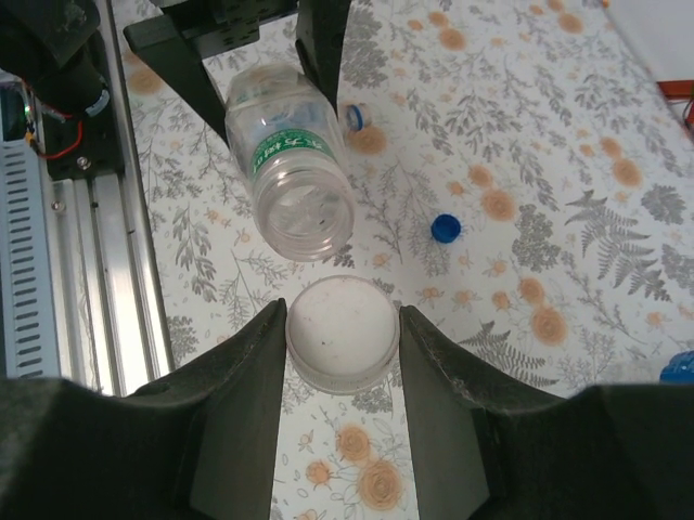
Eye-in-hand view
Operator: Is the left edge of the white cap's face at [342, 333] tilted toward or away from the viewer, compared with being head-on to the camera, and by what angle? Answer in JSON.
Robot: {"direction": "toward", "degrees": 1}
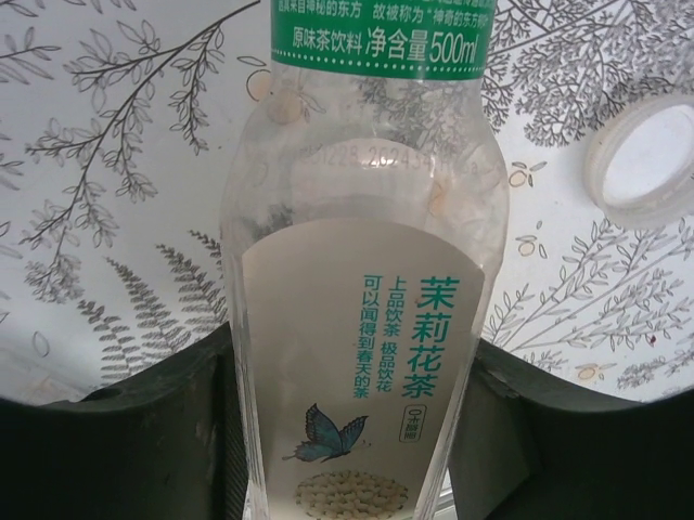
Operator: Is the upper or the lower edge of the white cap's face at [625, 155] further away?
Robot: Lower
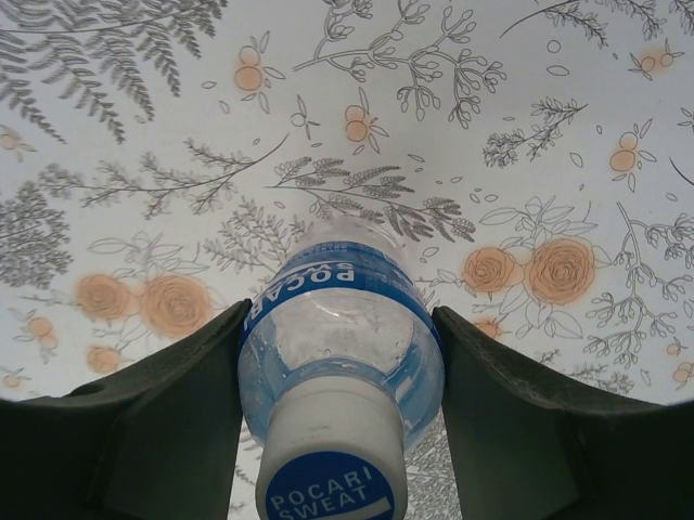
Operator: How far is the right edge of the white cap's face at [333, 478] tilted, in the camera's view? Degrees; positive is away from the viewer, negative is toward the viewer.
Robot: -4
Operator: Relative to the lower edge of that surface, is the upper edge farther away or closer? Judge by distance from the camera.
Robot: Closer
